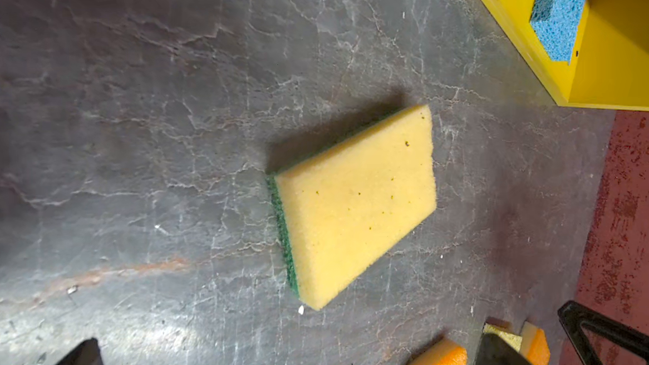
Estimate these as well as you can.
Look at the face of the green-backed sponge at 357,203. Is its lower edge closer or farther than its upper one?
farther
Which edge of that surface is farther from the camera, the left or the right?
the right edge
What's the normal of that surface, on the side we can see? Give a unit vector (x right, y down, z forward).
[0.70, 0.19, -0.69]
